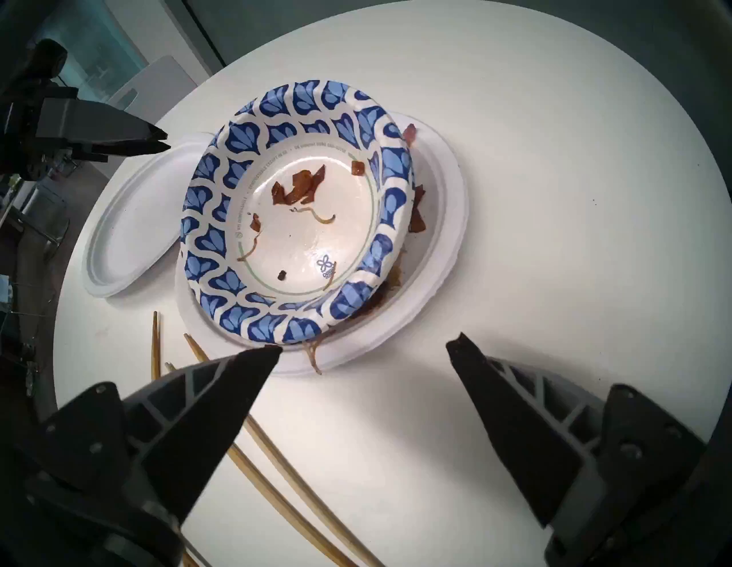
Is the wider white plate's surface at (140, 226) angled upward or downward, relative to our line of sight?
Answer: Up
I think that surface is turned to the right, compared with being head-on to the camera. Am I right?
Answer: Nope
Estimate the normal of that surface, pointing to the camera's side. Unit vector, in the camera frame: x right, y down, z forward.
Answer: x=-0.26, y=-0.41, z=-0.87
